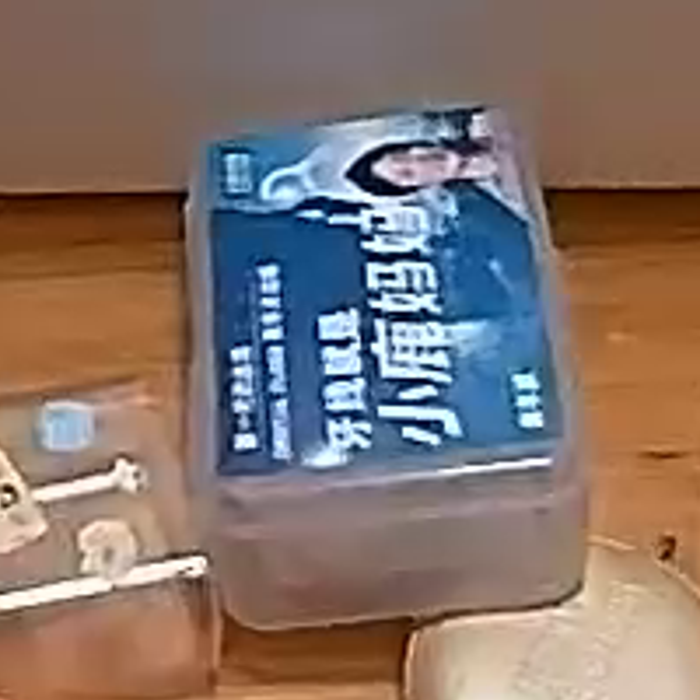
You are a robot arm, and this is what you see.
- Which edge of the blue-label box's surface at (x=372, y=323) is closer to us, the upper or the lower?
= The lower edge
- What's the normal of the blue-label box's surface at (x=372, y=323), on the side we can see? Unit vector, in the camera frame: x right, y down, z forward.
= x=-0.09, y=-0.70, z=-0.71
